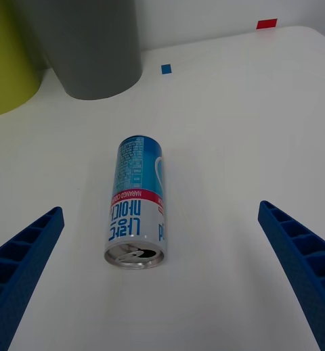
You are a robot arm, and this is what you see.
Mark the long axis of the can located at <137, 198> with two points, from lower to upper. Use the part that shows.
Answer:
<135, 268> and <139, 135>
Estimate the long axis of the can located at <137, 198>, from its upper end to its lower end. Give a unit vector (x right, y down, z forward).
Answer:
x=0.03, y=0.80, z=-0.60
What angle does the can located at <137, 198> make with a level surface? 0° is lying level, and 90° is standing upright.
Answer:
3 deg.
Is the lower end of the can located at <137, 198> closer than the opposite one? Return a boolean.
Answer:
True
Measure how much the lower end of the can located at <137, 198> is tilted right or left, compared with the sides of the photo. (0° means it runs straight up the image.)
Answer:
Left by 2 deg.
